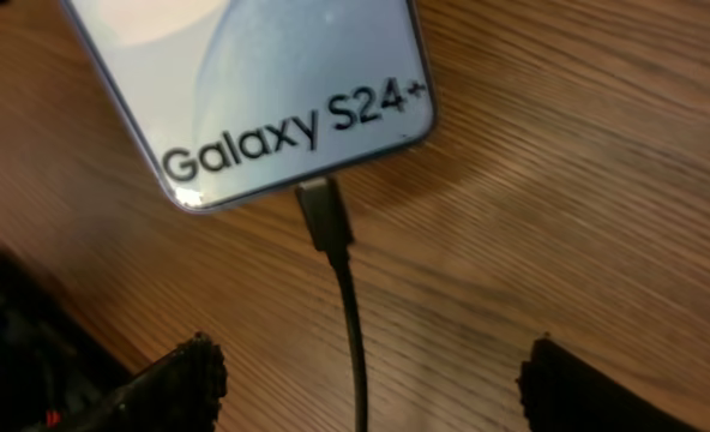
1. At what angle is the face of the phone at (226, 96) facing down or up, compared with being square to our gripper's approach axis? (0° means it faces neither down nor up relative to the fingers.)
up by 3°
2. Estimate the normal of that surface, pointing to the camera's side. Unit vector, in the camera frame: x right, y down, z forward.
(-0.01, 0.37, -0.93)
